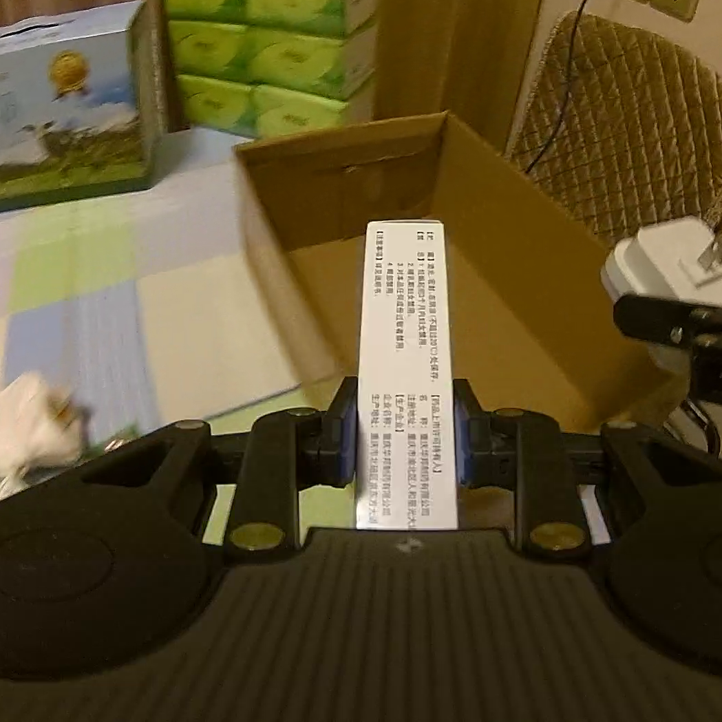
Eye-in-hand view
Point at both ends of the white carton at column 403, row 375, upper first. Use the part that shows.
column 403, row 220 and column 404, row 530
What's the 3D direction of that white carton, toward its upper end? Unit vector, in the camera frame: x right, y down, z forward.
(0.04, -0.90, 0.44)
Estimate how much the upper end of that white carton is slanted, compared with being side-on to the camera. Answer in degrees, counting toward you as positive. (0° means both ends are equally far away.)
-27
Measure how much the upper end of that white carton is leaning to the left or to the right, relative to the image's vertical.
0 degrees
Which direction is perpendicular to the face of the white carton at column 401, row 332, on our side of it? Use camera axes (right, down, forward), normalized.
(-0.07, -0.46, -0.88)
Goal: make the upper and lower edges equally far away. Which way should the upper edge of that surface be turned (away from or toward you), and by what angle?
Turn it toward me by 31 degrees
